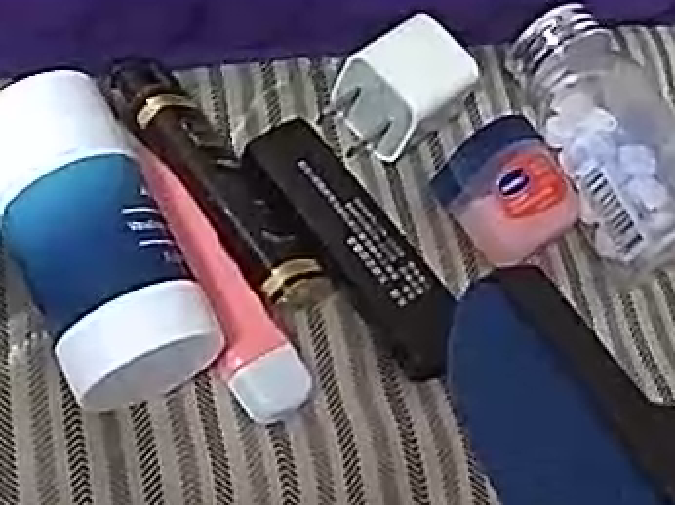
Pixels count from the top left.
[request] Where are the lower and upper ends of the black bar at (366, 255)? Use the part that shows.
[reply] (461, 387) and (270, 124)
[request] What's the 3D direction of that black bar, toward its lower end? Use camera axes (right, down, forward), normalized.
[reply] x=0.57, y=0.78, z=-0.24
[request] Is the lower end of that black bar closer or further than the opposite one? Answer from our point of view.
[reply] Closer.
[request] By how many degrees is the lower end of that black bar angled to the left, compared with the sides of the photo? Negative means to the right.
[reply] -36
